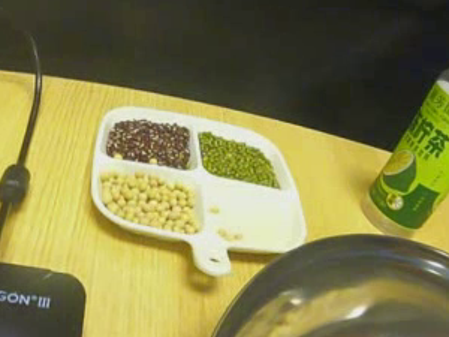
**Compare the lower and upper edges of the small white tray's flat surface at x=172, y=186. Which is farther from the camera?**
the upper edge

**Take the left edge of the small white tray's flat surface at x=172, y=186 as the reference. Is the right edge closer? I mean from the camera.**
no

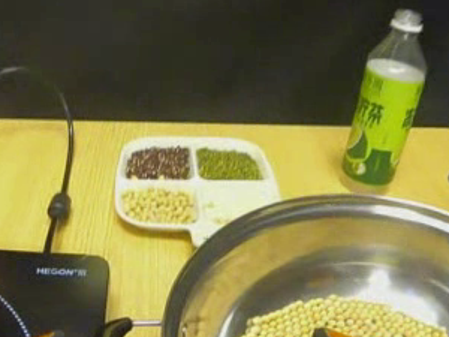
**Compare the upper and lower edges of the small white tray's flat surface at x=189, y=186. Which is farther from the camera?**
the upper edge

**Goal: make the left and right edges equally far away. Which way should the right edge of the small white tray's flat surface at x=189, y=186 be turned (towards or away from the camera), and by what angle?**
turn it 4 deg towards the camera

